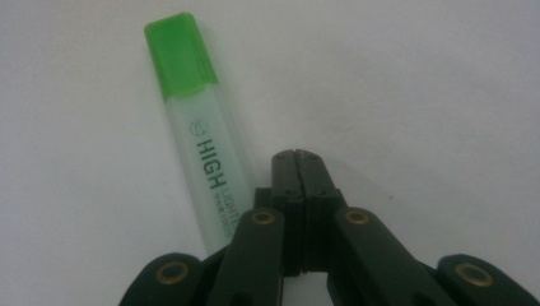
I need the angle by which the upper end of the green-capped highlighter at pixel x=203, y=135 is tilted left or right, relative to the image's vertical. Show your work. Ends: upper x=170, y=14; lower x=234, y=245
Result: 15° left.
